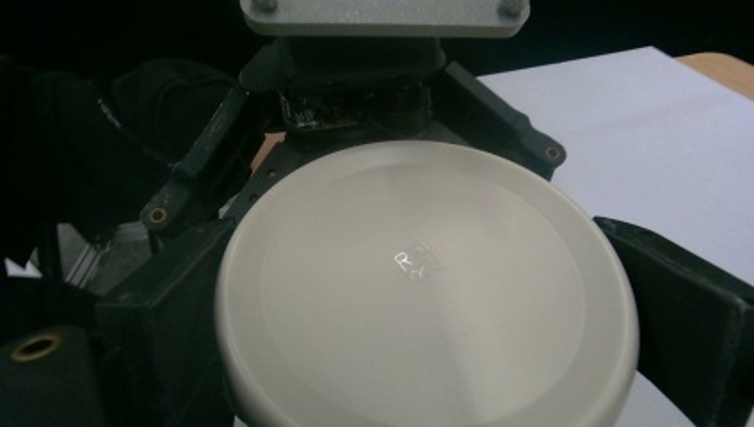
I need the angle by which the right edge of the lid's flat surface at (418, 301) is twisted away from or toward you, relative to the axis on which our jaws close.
away by 1 degree
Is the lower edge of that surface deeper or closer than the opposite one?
closer
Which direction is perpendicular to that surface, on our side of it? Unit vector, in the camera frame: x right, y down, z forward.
x=0.03, y=-0.64, z=-0.77
